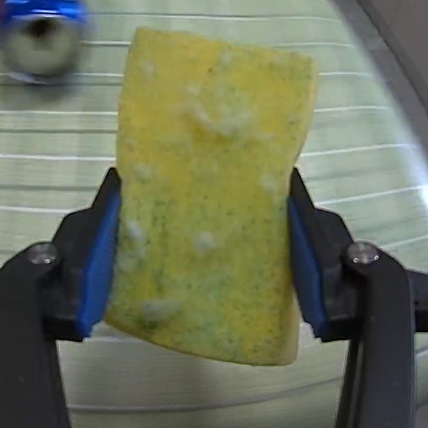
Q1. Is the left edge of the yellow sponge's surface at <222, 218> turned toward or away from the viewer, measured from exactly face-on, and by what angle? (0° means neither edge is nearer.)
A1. 3 degrees toward the viewer

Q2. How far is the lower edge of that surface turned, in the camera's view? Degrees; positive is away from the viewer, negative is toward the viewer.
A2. -5

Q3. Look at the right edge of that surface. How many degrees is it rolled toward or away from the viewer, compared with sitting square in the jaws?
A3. 1 degree toward the viewer

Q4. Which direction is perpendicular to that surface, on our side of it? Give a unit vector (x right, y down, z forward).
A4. x=0.03, y=-0.10, z=-1.00

